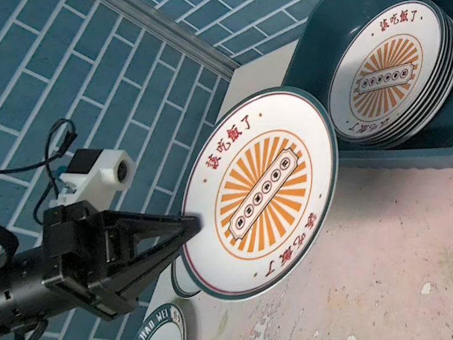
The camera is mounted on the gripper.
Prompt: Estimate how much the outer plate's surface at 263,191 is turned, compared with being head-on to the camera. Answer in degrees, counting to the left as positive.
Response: 44

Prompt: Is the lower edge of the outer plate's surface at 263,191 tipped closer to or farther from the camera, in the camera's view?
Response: Closer

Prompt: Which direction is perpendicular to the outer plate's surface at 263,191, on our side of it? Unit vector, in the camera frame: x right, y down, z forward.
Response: [-0.72, -0.30, -0.62]

